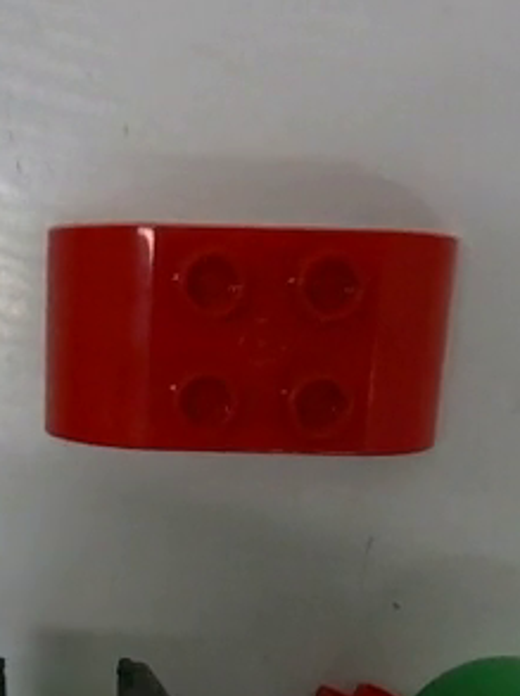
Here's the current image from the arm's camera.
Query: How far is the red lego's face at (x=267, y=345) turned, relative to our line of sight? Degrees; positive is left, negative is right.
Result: -12
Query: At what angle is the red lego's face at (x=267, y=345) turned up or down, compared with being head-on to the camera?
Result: Down by 4 degrees.
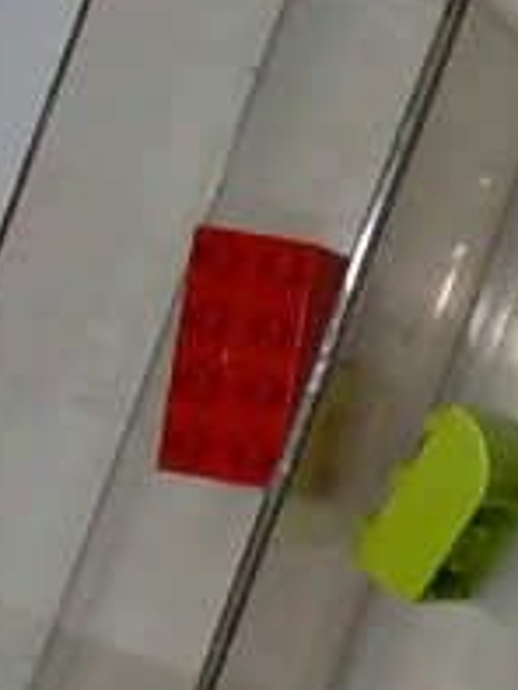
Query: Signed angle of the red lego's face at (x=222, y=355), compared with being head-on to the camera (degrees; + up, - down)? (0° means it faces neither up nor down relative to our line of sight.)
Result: 9
